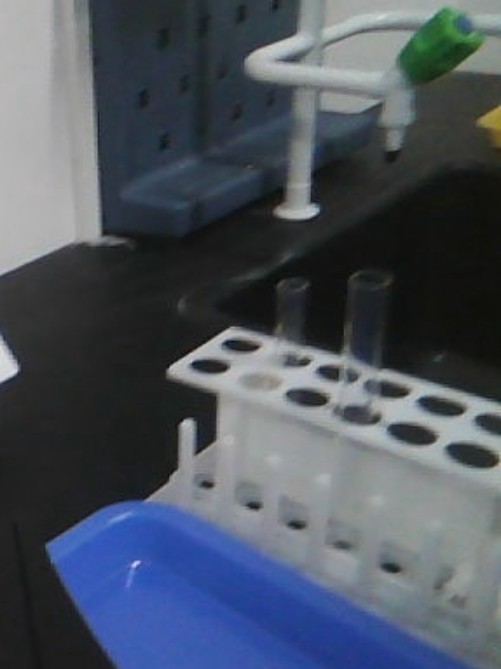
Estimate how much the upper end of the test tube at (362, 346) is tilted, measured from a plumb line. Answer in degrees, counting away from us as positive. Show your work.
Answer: Ends: upper (371, 269); lower (353, 422)
Axis, lower to upper (right, down, forward): (0.01, -0.79, -0.61)
Up: (0.05, -0.88, -0.47)
Result: -10
